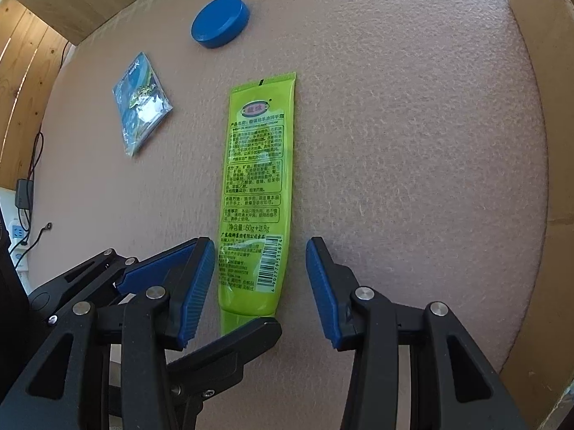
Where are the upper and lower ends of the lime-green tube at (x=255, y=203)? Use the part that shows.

(x=264, y=69) and (x=246, y=336)

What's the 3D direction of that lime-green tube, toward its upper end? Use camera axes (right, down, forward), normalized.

[0.05, -1.00, 0.09]

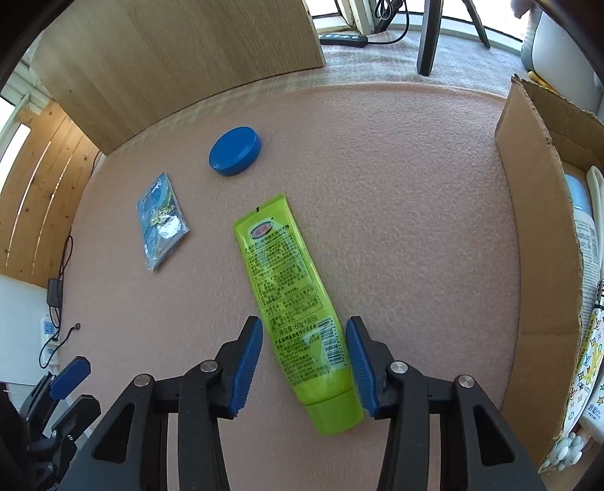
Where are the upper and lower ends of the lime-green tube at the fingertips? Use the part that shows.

(x=256, y=203) and (x=344, y=431)

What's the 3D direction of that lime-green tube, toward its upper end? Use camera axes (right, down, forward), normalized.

[-0.35, -0.80, 0.49]

